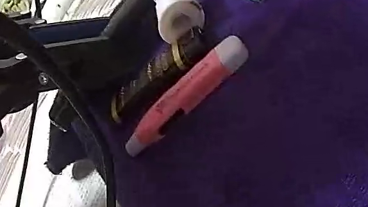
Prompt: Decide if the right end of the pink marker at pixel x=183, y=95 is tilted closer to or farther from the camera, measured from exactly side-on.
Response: Closer to the camera

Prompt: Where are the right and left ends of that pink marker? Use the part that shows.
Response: x=243, y=43 and x=128, y=151

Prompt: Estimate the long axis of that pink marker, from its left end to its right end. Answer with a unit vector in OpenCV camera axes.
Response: x=0.74, y=-0.62, z=-0.25

